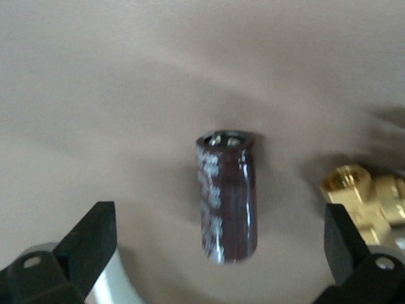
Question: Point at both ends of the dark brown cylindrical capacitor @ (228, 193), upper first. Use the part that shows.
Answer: (227, 130) and (229, 262)

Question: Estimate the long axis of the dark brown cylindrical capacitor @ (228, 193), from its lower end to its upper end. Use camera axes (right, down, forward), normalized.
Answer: x=-0.04, y=-0.93, z=-0.38

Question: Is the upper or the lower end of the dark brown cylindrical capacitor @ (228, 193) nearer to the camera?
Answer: Upper

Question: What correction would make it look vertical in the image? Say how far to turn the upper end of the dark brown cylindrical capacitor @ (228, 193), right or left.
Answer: Turn it right by 1 degree

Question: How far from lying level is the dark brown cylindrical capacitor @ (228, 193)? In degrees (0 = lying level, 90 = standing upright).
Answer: 1 degree

